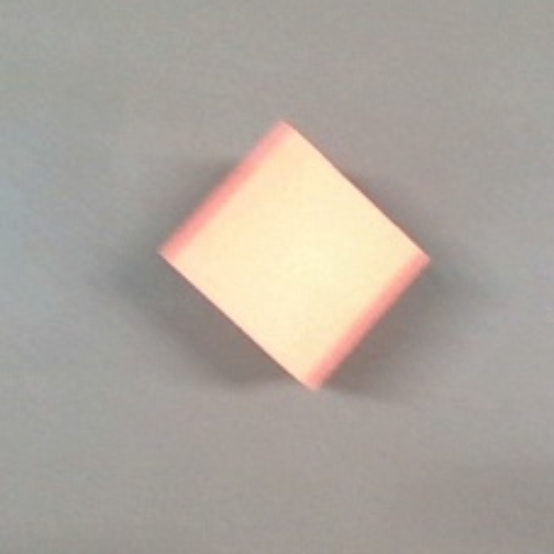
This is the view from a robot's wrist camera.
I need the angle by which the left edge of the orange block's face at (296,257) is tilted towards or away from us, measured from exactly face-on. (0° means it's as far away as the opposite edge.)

0°

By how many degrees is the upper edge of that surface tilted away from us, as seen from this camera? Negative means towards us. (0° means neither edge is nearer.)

5

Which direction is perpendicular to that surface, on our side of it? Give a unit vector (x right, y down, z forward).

(-0.02, -0.07, -1.00)

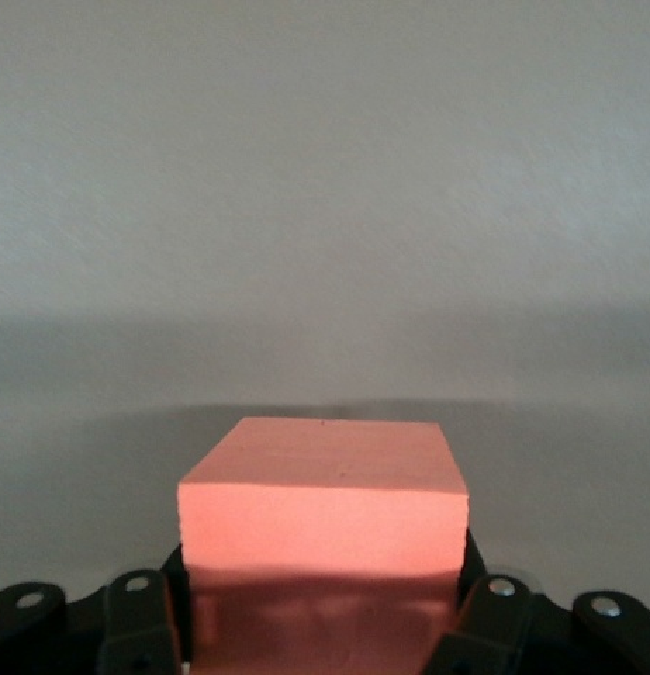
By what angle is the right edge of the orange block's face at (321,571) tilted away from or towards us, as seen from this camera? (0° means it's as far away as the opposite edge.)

towards by 6°

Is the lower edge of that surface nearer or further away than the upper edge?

further away

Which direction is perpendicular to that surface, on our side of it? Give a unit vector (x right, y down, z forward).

(-0.09, 0.16, -0.98)

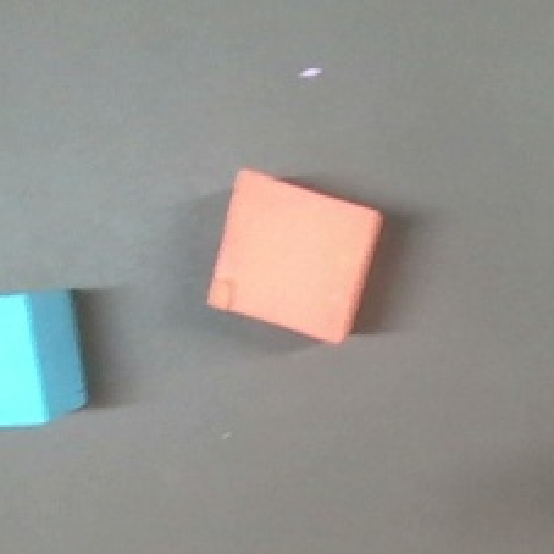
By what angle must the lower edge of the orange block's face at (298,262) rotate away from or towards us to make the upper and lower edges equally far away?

0°

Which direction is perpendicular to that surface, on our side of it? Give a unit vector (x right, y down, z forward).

(-0.13, 0.01, -0.99)

